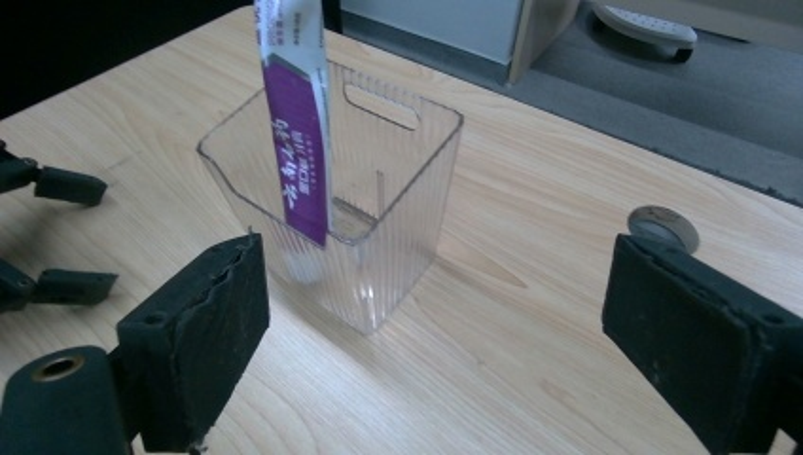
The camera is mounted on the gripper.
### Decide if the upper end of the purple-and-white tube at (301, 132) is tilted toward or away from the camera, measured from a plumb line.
away from the camera

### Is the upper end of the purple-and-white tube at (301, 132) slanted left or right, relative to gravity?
right

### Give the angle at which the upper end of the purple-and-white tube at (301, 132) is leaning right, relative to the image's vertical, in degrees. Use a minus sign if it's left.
-6

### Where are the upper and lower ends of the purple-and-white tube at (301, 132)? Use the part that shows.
(288, 0) and (312, 248)

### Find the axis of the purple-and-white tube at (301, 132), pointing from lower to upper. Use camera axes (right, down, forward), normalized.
(-0.02, -0.95, -0.33)

